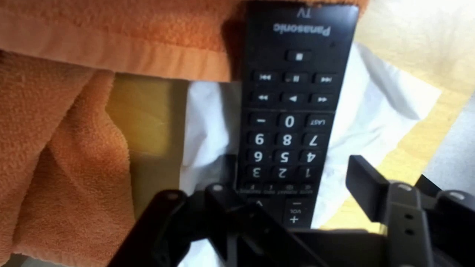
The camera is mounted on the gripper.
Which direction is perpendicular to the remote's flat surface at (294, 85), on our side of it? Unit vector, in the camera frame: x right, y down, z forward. x=0.07, y=0.47, z=-0.88
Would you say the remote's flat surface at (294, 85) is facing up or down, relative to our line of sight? Down
